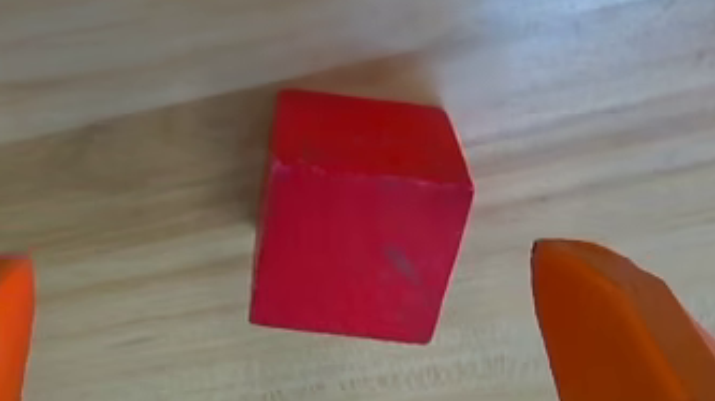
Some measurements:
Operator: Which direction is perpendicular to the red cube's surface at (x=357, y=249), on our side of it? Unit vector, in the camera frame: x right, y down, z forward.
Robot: [0.06, 0.46, -0.89]
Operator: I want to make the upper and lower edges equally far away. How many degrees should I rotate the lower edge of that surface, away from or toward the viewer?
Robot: Turn it toward the viewer by 31 degrees.
